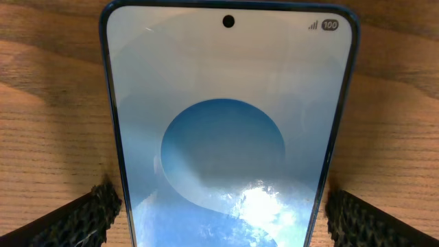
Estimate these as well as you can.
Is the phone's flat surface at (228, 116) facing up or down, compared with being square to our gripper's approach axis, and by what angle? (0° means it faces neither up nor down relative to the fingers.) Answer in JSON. {"direction": "up", "degrees": 5}
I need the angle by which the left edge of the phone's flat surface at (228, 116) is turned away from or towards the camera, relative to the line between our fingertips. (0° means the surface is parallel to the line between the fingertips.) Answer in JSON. {"direction": "none", "degrees": 0}
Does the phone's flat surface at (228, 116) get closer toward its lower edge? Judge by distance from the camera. No.
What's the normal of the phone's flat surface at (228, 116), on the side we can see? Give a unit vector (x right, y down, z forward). (-0.02, 0.37, -0.93)
